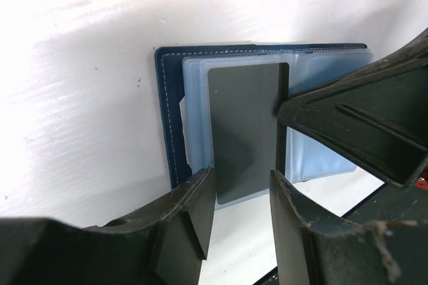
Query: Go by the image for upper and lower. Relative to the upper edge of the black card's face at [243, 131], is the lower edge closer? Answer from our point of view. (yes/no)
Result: no
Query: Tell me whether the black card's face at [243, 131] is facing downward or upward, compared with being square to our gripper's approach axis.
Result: upward
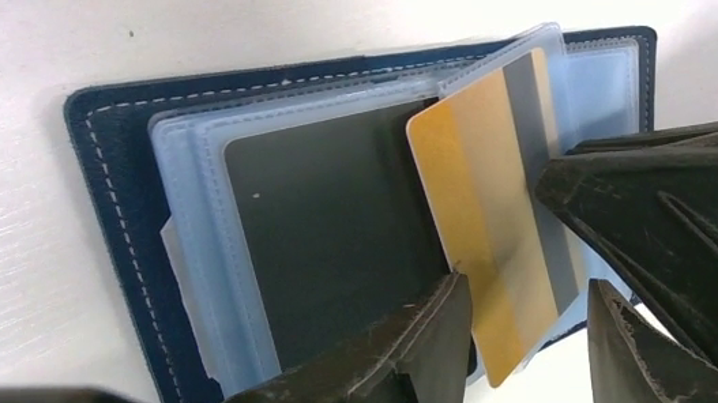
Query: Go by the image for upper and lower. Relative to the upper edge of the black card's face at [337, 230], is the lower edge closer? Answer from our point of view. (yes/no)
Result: no
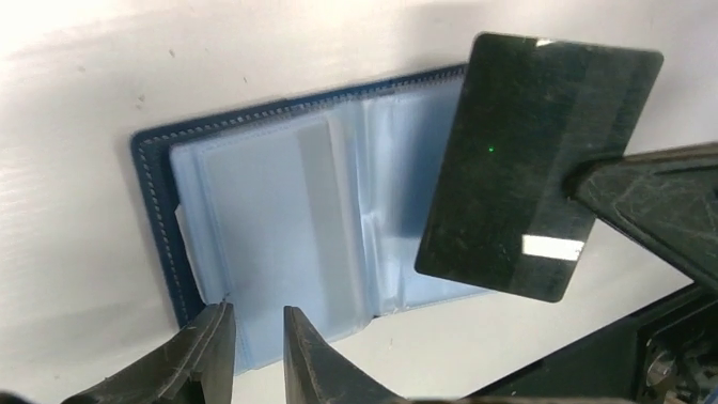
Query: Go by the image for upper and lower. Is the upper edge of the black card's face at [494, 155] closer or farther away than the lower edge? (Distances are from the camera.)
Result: closer
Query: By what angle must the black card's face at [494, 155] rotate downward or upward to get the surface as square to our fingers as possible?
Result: turn it 29° downward
